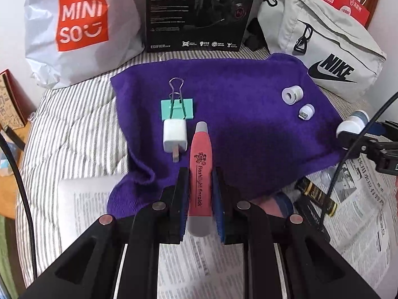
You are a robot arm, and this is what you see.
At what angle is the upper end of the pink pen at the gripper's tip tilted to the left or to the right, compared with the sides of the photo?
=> right by 1°
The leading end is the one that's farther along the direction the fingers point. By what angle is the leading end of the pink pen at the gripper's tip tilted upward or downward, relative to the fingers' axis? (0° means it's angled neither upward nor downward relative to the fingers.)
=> up by 44°
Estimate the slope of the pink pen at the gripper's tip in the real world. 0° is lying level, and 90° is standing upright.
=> 4°
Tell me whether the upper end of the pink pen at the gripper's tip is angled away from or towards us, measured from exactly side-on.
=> away
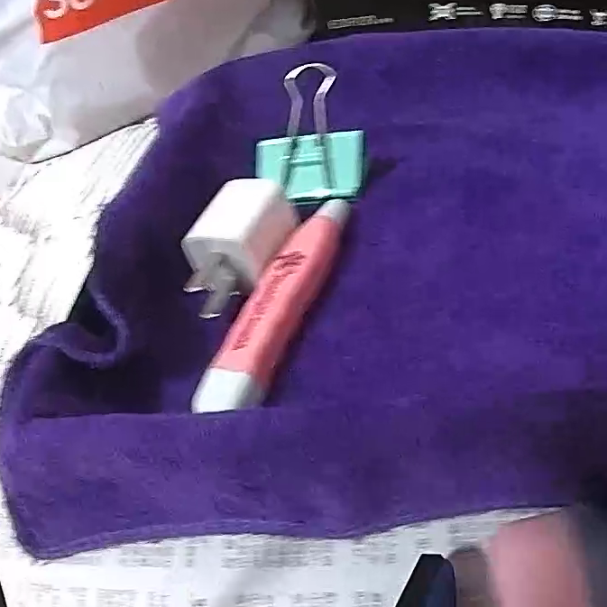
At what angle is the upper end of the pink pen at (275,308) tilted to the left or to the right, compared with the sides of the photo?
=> right by 29°
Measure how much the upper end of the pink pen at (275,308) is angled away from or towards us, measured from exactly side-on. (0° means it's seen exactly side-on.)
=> away by 33°
